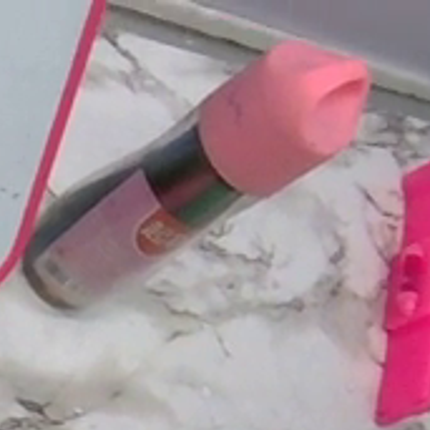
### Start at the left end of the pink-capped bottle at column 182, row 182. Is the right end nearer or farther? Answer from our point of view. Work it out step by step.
Ends: right column 360, row 57; left column 32, row 287
Axis, left to right (right, down, forward): [0.72, -0.46, -0.52]
Result: nearer

